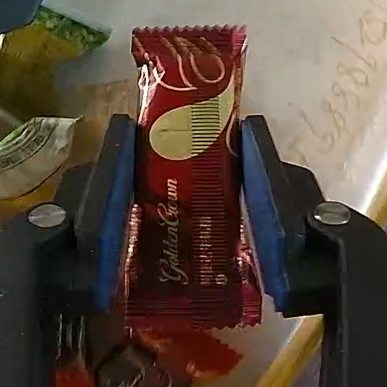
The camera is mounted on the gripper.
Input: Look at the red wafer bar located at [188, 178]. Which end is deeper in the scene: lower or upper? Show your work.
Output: Ends: lower [182, 327]; upper [193, 26]
Axis, upper to lower (right, down, forward): x=-0.03, y=0.99, z=-0.16
Result: Upper
